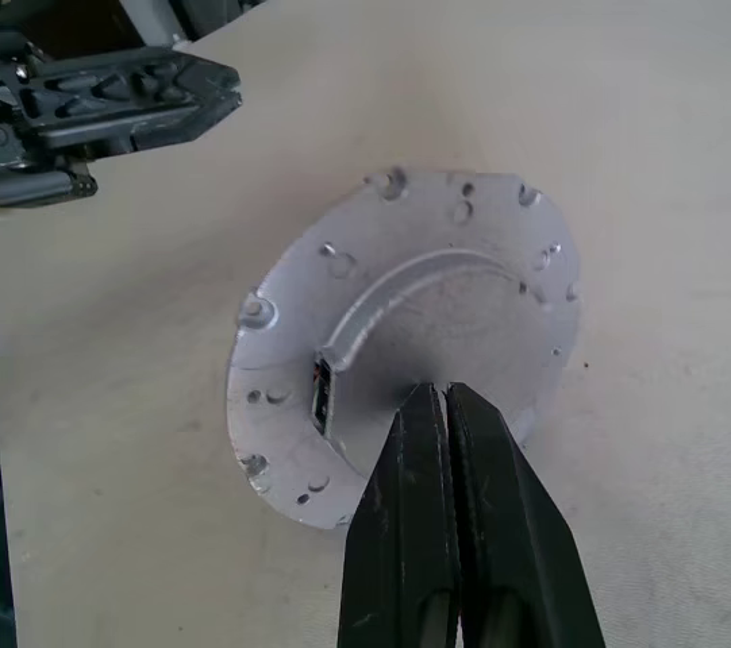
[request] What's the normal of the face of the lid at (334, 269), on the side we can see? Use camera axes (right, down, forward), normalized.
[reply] [0.39, 0.35, -0.85]
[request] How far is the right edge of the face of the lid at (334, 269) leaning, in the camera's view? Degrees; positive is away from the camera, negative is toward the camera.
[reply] 21
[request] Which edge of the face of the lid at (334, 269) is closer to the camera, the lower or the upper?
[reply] upper
